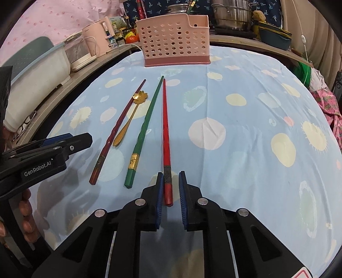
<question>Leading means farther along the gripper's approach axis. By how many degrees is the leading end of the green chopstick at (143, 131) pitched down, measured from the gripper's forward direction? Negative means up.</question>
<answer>-38</answer>
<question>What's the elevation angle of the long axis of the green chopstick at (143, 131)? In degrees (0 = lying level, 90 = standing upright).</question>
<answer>1°</answer>
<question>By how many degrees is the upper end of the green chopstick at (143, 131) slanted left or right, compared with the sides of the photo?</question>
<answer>18° right</answer>
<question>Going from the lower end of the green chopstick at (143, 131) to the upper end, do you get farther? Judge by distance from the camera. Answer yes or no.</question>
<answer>yes</answer>
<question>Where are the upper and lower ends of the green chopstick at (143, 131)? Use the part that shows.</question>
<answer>(163, 75) and (127, 188)</answer>
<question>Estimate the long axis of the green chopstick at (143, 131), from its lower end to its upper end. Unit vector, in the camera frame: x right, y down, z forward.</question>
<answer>x=0.11, y=-0.77, z=0.63</answer>
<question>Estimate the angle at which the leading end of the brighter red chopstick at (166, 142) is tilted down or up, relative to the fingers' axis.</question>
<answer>37° up</answer>
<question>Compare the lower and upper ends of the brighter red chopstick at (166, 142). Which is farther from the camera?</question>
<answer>upper</answer>
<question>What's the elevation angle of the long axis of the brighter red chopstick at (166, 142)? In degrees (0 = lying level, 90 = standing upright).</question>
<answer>1°</answer>
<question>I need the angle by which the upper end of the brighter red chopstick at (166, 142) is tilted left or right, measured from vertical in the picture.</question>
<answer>2° left</answer>
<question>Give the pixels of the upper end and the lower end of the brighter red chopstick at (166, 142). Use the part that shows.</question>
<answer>(164, 78) and (169, 206)</answer>
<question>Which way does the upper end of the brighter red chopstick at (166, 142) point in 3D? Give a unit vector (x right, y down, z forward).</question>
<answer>x=-0.05, y=-0.76, z=0.64</answer>
